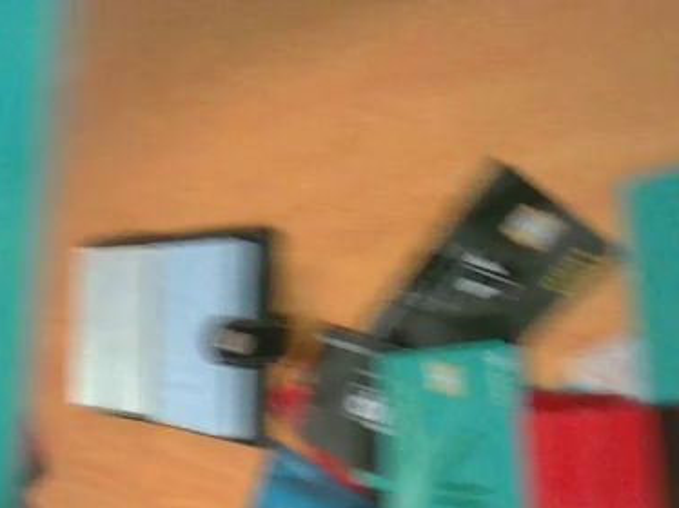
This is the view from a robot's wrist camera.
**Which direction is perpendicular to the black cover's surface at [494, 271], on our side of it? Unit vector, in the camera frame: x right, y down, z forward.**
(-0.61, -0.05, -0.79)

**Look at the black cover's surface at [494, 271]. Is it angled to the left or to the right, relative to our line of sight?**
left

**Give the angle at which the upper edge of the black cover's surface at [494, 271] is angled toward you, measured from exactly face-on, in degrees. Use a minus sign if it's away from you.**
-2

